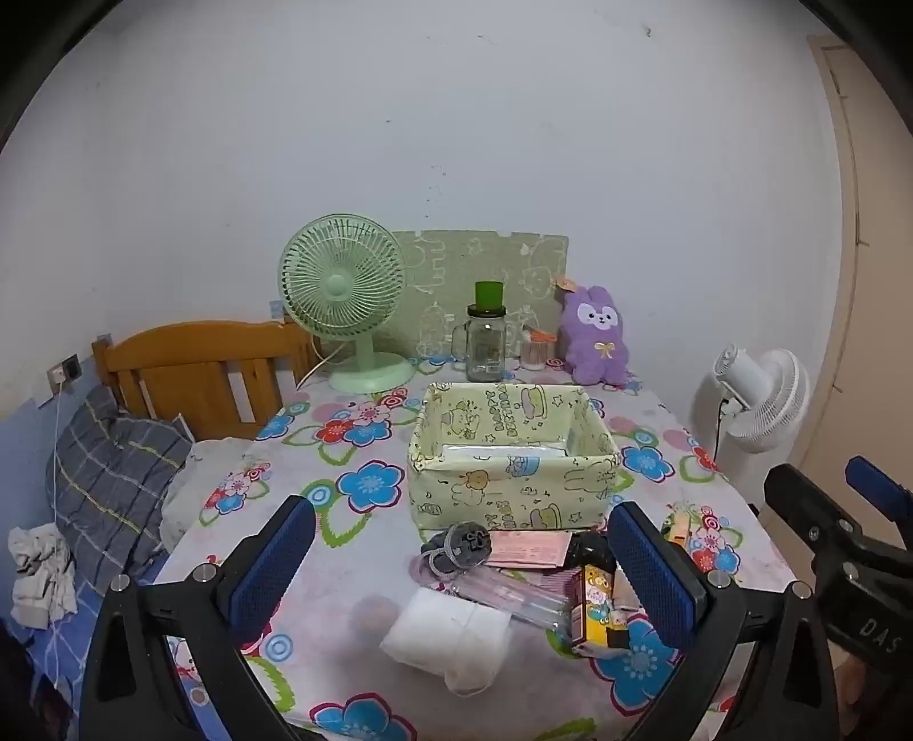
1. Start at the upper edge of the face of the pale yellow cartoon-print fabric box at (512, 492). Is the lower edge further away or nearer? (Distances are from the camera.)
Further away.
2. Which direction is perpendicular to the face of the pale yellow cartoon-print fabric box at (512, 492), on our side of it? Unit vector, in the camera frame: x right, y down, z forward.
[-0.01, 0.39, -0.92]
